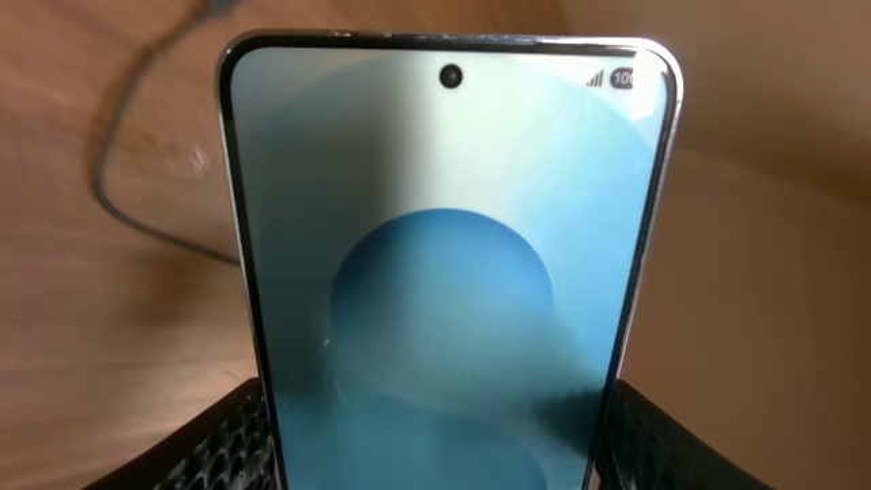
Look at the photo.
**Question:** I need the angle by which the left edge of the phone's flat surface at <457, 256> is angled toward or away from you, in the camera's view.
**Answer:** 3 deg toward me

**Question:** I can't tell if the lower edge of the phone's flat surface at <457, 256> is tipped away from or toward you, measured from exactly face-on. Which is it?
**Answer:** away from me

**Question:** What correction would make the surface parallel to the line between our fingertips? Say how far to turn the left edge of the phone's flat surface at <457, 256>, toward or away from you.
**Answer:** turn it 1 deg away from me

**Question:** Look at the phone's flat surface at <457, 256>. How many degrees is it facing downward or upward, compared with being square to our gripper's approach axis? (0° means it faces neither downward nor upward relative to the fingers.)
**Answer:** 5 deg upward

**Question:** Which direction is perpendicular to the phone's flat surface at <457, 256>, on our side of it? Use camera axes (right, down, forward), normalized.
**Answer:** [0.01, 0.35, -0.94]

